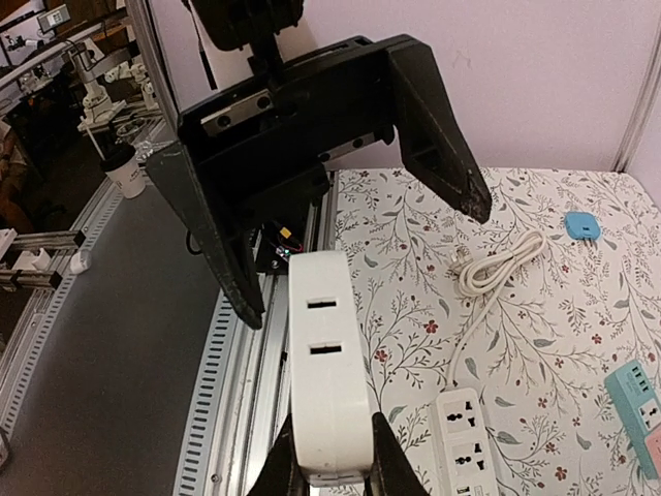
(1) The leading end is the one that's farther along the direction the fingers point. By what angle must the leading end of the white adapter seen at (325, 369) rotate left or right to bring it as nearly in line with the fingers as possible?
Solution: turn it 5° right
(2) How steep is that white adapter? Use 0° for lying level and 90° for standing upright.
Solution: 2°
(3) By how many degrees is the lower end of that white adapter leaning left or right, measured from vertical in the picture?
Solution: 6° right
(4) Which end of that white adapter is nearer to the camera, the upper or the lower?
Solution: lower
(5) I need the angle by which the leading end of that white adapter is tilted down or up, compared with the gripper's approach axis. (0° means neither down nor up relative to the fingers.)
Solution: 25° up
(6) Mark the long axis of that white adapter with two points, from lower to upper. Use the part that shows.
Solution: (337, 485) and (315, 252)
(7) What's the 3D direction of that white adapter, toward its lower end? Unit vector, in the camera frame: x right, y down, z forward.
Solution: x=0.09, y=0.76, z=-0.65
